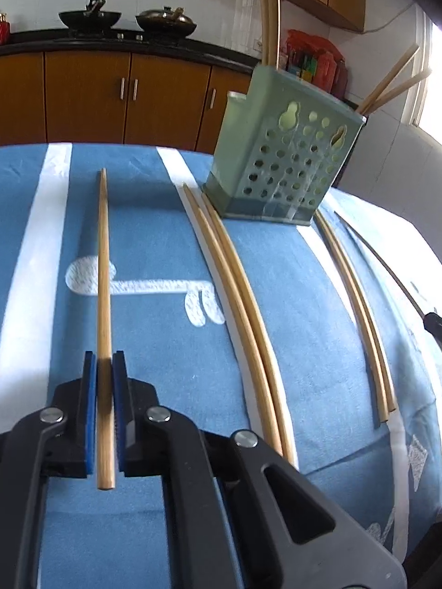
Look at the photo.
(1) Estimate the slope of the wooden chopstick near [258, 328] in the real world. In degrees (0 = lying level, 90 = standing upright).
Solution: 0 deg
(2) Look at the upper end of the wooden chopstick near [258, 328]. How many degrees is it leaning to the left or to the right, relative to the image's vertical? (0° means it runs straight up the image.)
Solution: 18 deg to the left
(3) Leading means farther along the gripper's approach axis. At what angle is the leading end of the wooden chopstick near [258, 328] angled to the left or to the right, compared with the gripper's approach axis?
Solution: 1 deg to the left
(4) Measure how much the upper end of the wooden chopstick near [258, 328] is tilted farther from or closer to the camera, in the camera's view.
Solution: 32 deg farther from the camera
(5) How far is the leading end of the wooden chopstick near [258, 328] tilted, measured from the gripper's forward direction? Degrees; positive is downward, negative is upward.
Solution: -36
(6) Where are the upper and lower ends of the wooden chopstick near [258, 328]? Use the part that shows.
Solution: [202, 194] and [290, 468]
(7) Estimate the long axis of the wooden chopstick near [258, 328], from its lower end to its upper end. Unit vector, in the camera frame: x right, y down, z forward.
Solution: (-0.26, -0.79, 0.55)
